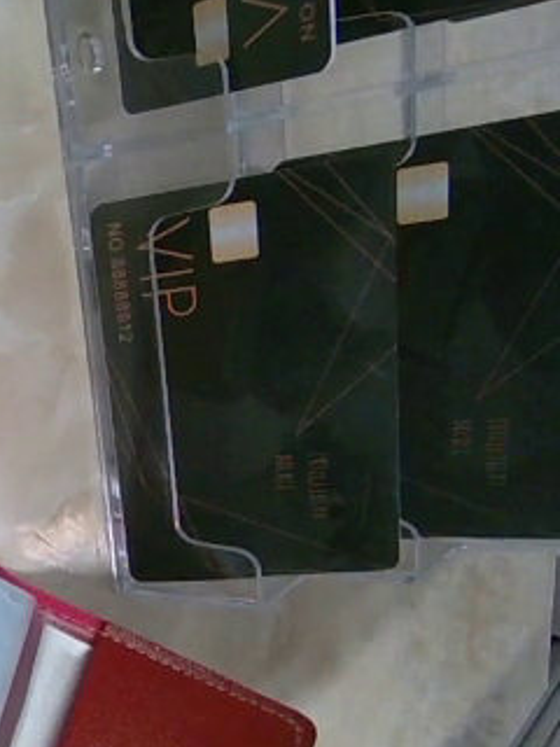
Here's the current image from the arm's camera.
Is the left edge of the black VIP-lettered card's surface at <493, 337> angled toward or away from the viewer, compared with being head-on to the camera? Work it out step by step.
Normal (right, down, forward): (0.12, 0.21, -0.97)
Result: toward the viewer

